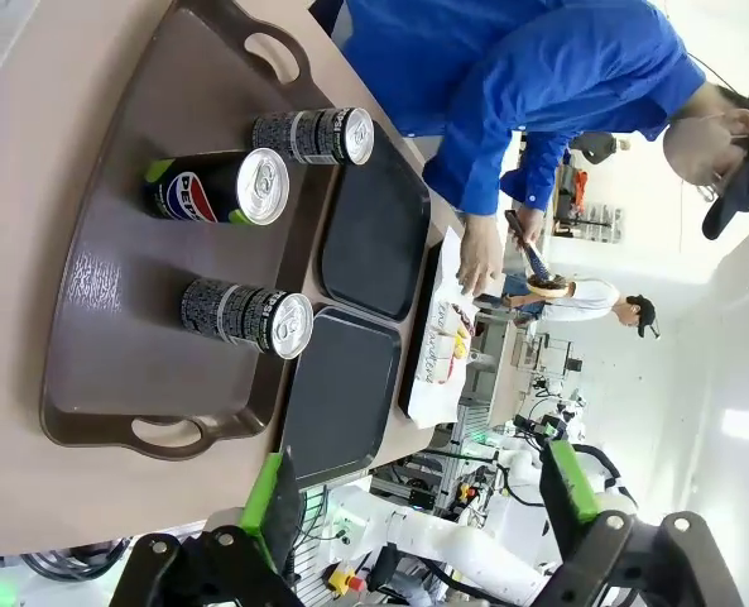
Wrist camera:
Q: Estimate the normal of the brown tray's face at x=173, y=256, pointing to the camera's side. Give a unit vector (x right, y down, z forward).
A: (0.88, 0.15, -0.44)
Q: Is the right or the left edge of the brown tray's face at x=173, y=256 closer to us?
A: the left edge
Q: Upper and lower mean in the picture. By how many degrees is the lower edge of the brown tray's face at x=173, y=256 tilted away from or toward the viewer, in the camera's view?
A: 6 deg away from the viewer
